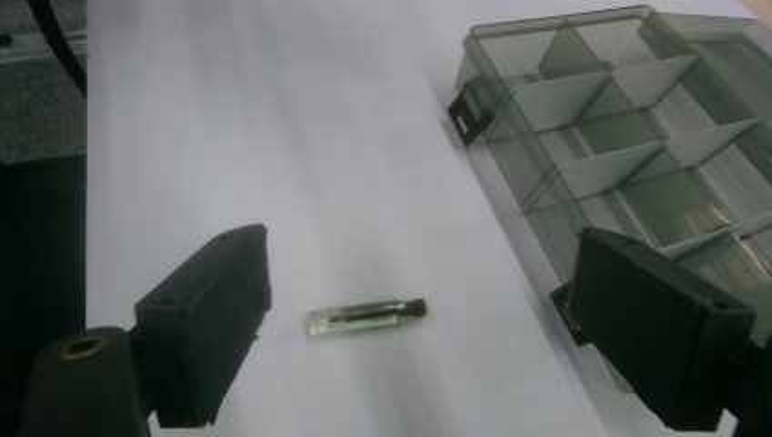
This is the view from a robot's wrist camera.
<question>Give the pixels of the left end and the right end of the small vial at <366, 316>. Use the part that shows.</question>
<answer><306, 325> and <426, 308></answer>
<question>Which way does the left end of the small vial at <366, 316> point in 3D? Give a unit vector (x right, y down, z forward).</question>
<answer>[-0.99, 0.12, -0.09]</answer>
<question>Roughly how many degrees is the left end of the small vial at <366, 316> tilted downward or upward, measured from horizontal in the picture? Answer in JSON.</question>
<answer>{"direction": "down", "degrees": 8}</answer>
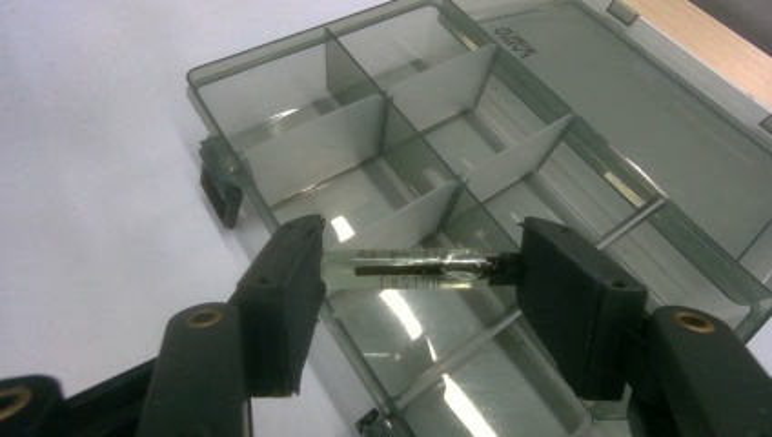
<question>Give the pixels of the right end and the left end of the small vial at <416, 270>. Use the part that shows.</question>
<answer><512, 270> and <323, 270></answer>
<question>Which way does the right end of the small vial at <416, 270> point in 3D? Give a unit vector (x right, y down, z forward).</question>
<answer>[1.00, -0.01, -0.04]</answer>
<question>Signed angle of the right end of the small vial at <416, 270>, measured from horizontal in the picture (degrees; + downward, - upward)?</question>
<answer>0</answer>
